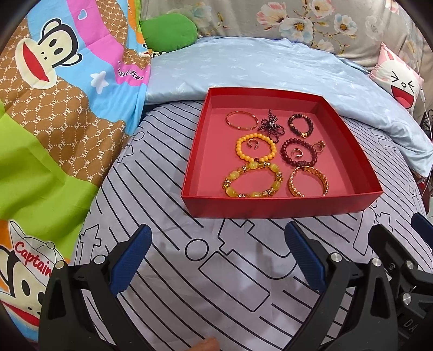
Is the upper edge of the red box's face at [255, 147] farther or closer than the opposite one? Farther
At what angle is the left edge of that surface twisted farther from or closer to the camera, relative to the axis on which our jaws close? 5 degrees farther from the camera
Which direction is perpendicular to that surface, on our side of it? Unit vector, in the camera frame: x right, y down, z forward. (-0.07, -0.60, -0.80)
